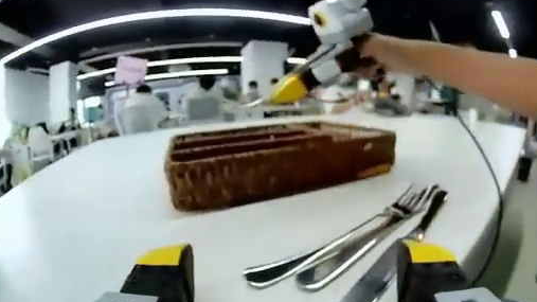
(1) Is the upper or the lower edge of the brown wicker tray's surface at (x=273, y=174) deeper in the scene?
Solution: the lower edge
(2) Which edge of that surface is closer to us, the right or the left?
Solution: the left edge
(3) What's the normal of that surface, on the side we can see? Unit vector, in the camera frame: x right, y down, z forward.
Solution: [0.37, 0.13, -0.92]
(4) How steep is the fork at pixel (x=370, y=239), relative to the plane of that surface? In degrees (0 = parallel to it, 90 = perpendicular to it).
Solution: 9°
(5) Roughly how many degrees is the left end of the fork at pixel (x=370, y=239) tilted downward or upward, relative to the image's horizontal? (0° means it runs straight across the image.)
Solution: downward by 37°
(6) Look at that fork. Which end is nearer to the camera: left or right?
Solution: the left end
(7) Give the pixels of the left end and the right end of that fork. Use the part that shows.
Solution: (x=298, y=285) and (x=435, y=183)
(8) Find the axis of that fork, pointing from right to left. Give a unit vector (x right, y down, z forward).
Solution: [-0.86, 0.17, -0.49]
